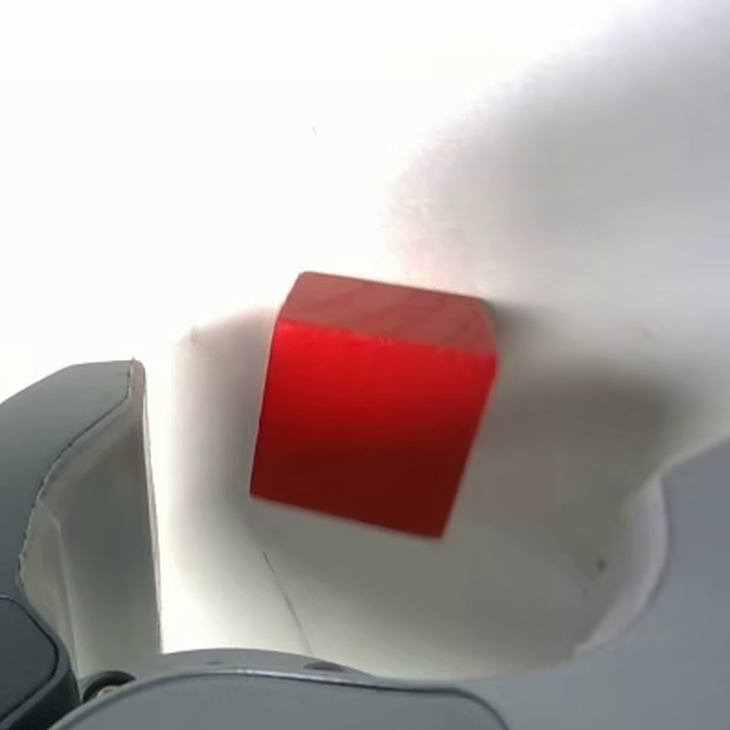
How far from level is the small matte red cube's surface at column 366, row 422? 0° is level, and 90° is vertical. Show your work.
Normal (right, down, forward): (-0.06, 0.32, -0.95)
Up: (-0.05, 0.34, -0.94)
Result: 2°.
